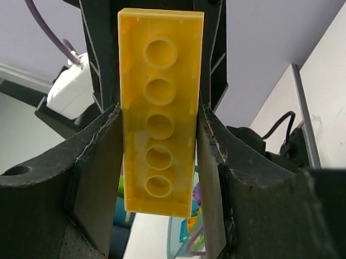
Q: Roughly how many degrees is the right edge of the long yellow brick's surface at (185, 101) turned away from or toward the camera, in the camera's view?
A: toward by 2°
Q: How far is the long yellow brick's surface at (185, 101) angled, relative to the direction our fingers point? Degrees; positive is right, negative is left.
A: -4
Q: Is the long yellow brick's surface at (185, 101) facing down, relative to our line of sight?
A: yep
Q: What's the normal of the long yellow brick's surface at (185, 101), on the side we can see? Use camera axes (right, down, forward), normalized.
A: x=-0.07, y=0.48, z=-0.88
